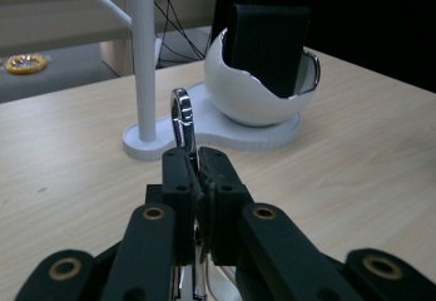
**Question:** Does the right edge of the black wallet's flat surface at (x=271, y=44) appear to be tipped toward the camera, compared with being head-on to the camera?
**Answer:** no

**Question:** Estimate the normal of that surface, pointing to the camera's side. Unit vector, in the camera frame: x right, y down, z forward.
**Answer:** x=0.43, y=0.39, z=-0.82

